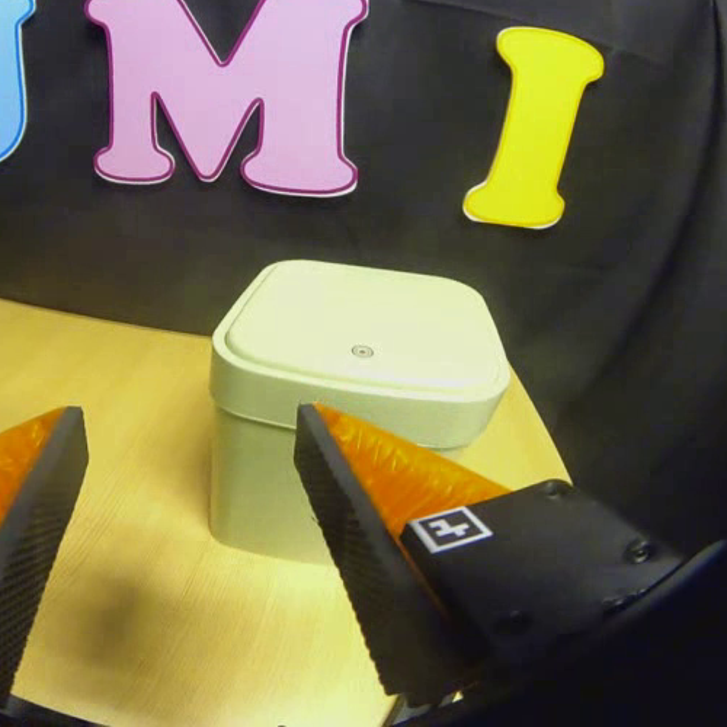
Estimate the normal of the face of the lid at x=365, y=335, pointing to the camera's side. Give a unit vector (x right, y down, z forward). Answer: [0.16, -0.81, -0.57]
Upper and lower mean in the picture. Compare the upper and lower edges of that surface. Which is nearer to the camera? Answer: The lower edge
